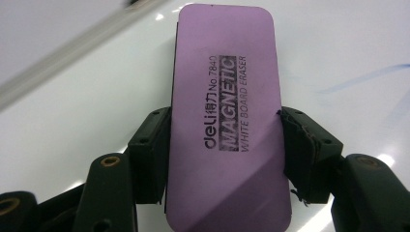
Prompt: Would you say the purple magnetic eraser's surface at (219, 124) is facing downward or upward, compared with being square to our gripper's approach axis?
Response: up

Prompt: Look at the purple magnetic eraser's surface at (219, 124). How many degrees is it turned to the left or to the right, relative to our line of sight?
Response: right by 6 degrees

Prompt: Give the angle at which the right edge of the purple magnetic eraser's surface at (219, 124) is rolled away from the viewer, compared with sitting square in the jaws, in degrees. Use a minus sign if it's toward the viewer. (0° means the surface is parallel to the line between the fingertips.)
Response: 2

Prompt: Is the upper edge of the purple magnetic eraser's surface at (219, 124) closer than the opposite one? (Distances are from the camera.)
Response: nope

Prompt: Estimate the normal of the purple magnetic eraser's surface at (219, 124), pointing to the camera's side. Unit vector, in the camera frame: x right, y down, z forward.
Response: (0.04, -0.26, -0.96)

